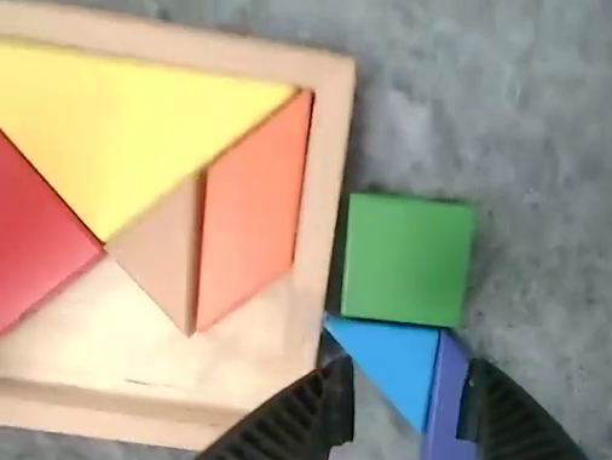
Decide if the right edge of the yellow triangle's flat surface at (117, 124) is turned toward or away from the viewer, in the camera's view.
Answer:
toward
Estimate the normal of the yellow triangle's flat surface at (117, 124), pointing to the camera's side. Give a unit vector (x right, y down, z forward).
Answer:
(-0.13, 0.15, -0.98)
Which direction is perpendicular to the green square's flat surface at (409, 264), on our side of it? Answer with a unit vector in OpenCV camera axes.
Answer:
(-0.14, 0.14, -0.98)
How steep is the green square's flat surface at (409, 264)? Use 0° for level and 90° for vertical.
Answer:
1 deg
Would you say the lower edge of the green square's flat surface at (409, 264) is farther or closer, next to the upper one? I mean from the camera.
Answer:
farther
